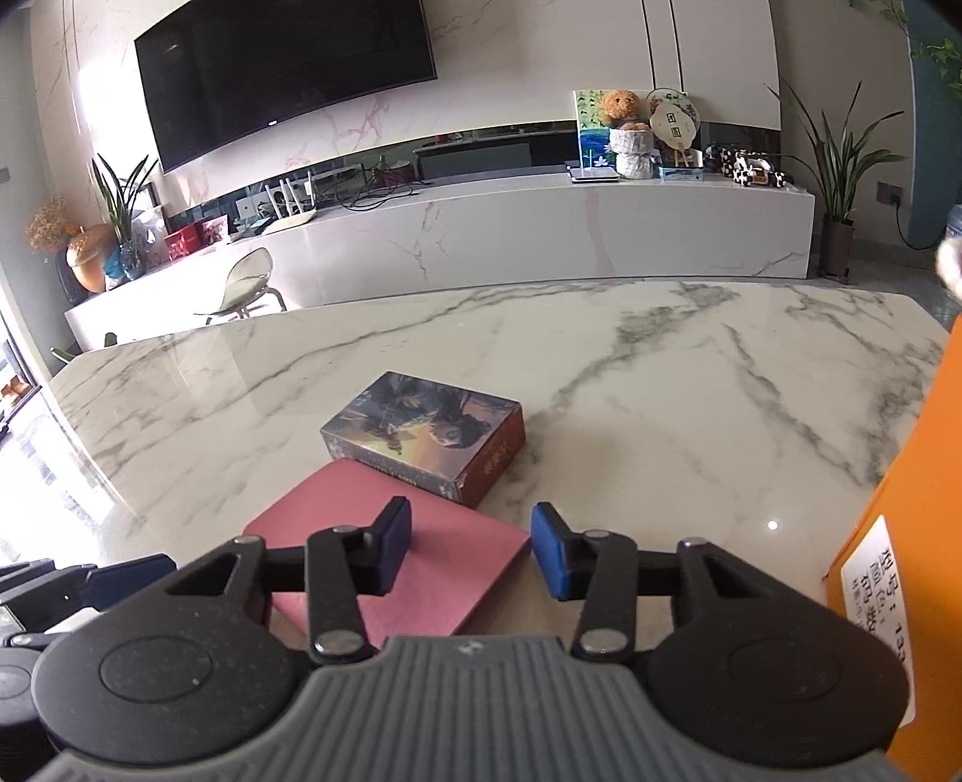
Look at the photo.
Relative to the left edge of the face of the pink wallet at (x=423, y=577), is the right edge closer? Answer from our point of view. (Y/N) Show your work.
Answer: Normal (right, down, forward): [-0.10, -0.83, -0.54]
Result: Y
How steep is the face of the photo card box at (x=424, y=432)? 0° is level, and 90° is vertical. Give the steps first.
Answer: Normal (right, down, forward): [-0.16, -0.80, -0.58]
Up: [-0.15, -0.80, -0.59]
Result: 1°.
